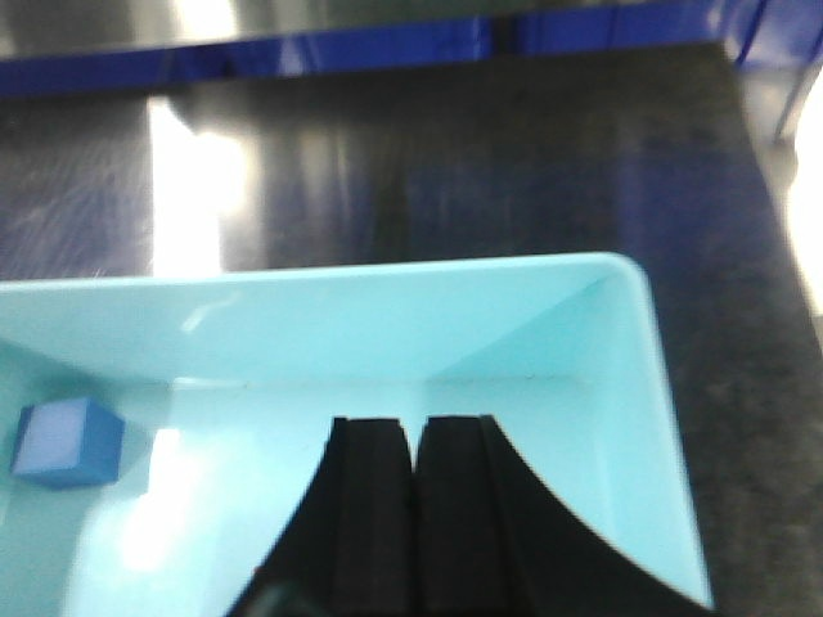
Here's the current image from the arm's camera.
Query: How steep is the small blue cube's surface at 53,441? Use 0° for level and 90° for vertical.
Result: 0°
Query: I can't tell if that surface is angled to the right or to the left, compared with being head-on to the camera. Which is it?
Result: left
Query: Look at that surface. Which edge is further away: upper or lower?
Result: upper
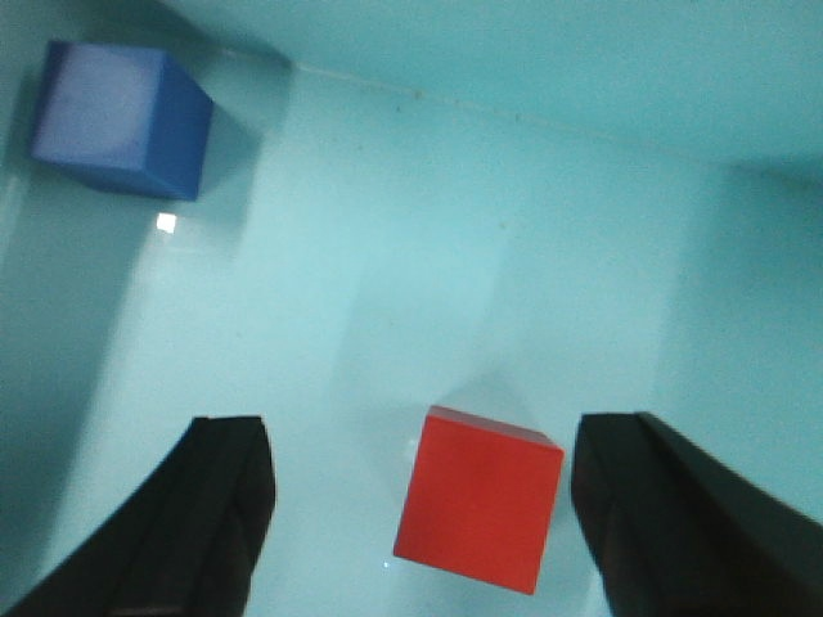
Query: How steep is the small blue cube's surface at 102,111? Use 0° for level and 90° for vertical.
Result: 2°
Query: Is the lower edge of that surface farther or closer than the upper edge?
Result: closer
